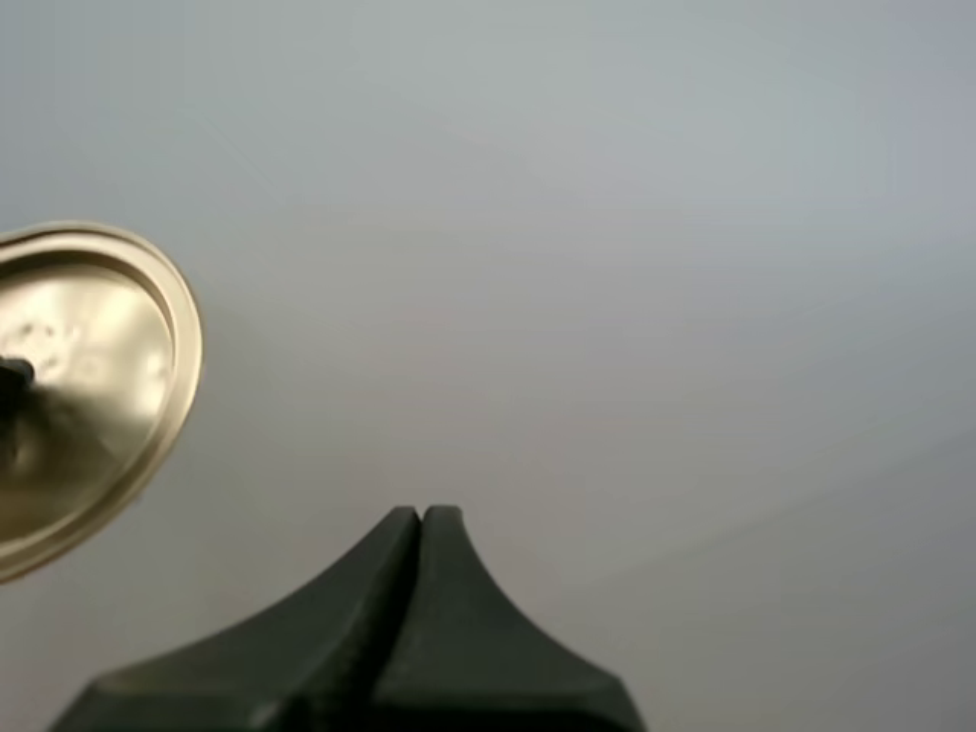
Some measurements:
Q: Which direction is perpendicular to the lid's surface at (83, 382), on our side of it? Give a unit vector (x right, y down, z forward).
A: x=-0.09, y=-0.43, z=-0.90
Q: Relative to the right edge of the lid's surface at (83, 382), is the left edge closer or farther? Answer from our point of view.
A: Farther
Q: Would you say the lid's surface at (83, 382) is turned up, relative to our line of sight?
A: Yes
